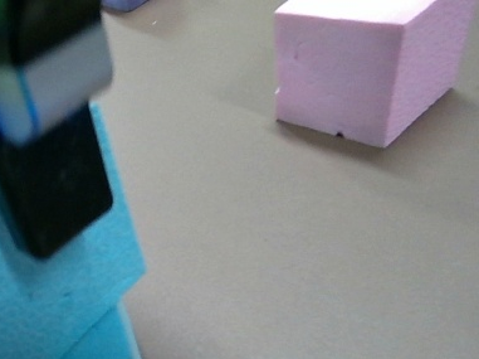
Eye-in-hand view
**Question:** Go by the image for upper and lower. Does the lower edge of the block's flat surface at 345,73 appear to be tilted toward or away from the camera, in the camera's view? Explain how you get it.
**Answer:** Normal (right, down, forward): [-0.59, 0.55, -0.59]
Result: Away

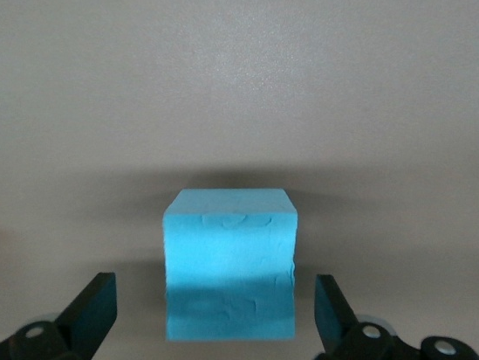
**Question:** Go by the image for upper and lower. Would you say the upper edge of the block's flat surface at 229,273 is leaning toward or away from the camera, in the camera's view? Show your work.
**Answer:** Normal (right, down, forward): [0.02, 0.19, -0.98]
Result: Toward

